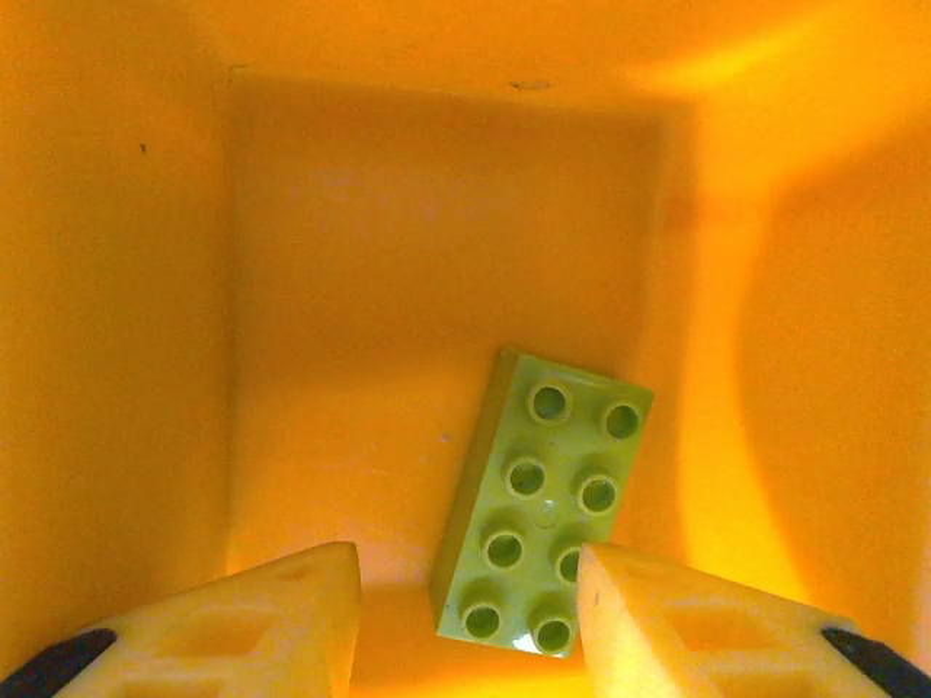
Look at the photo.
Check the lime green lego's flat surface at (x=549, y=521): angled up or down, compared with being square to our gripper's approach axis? Up
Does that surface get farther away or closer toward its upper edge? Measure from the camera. Closer
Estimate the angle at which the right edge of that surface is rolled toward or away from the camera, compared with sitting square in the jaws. 5° away from the camera
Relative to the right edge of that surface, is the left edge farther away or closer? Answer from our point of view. Closer
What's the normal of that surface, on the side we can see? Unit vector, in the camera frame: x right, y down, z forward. (0.09, 0.11, -0.99)
